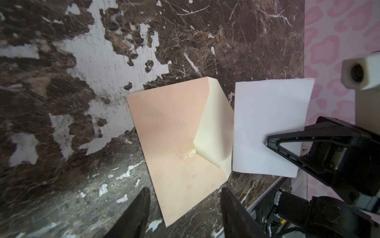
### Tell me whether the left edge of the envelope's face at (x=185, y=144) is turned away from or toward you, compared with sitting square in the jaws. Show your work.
Normal (right, down, forward): x=0.61, y=0.07, z=-0.79
Line between the fingertips: x=1.00, y=0.00, z=0.05
Result: toward me

